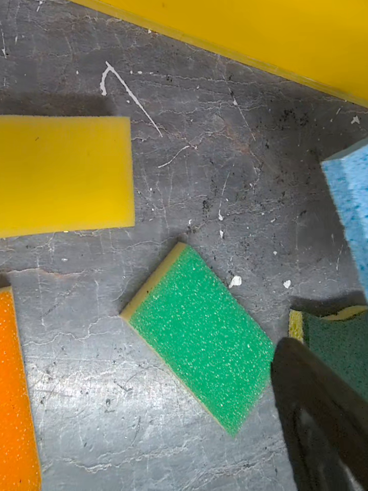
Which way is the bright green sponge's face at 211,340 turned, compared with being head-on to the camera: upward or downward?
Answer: Downward.
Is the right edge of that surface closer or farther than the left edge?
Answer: Farther.
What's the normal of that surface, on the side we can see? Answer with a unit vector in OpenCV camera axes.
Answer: (0.45, 0.09, -0.89)
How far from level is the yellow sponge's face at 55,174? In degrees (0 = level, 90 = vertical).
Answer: 1°.
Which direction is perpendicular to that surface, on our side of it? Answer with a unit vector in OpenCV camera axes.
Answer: (0.47, 0.10, -0.88)
